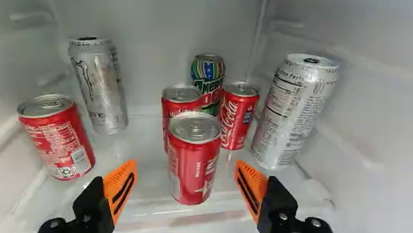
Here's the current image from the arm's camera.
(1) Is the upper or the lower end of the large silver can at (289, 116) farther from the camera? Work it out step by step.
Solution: Ends: lower (266, 169); upper (314, 55)
Axis, upper to lower (right, down, forward): (-0.10, 0.87, 0.48)
Result: Lower
